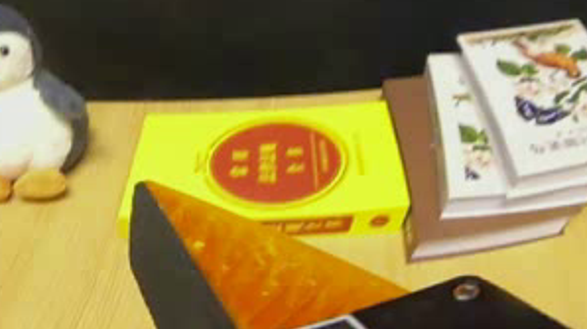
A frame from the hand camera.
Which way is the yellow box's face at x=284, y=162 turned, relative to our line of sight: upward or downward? up
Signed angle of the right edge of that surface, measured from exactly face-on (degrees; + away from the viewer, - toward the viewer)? 3
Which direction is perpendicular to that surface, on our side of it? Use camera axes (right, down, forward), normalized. (0.04, -0.69, -0.73)
